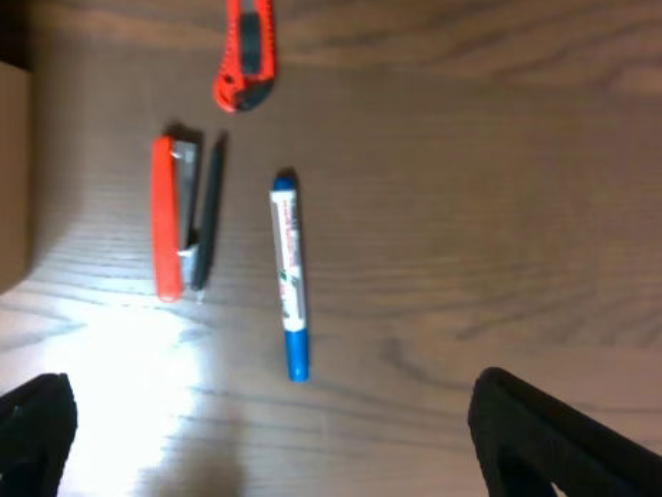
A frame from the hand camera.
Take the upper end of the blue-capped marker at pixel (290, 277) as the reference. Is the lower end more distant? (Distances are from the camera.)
yes
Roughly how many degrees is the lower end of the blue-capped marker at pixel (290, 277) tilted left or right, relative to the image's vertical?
5° right
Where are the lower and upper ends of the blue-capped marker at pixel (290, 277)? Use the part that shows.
(300, 382) and (281, 176)
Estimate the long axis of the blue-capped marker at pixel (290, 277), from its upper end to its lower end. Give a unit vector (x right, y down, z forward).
x=0.07, y=0.97, z=0.24
